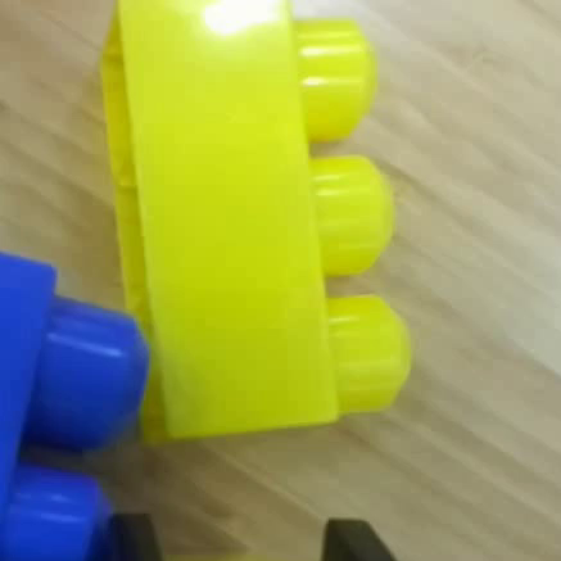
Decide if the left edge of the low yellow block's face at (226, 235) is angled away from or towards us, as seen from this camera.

towards us

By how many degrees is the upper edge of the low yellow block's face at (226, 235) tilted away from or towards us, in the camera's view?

11° away from us

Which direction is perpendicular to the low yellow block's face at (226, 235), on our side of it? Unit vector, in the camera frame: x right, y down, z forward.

(0.28, -0.14, -0.95)

